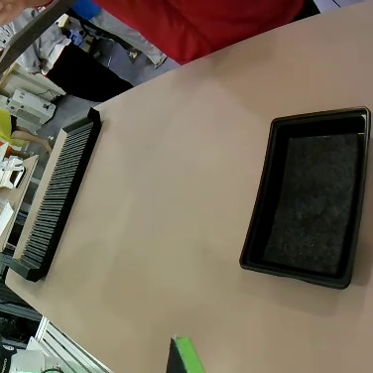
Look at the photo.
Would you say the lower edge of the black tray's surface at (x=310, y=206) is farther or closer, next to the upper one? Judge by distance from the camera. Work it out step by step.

Normal (right, down, forward): x=-0.70, y=-0.42, z=-0.58
Result: Closer

